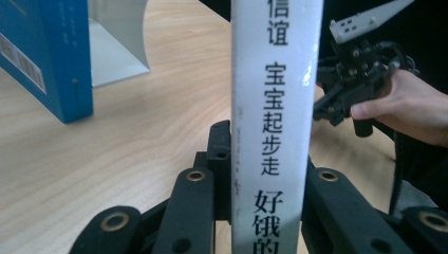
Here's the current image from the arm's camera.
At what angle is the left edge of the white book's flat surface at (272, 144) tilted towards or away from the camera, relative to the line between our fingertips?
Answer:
Away by 3°.
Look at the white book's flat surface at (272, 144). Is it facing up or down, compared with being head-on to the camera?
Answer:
Down.
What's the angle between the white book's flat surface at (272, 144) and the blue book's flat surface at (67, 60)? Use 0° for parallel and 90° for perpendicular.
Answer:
65°.
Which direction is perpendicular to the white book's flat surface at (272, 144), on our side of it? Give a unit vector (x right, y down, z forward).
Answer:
[-0.05, 0.27, -0.96]
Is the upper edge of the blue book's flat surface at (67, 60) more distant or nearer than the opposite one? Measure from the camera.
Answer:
Nearer.
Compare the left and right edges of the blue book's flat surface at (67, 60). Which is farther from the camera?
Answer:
Right.
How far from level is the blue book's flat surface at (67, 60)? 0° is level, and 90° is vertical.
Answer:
90°.
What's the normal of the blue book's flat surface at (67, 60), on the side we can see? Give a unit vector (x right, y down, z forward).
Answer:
[0.68, 0.67, -0.29]
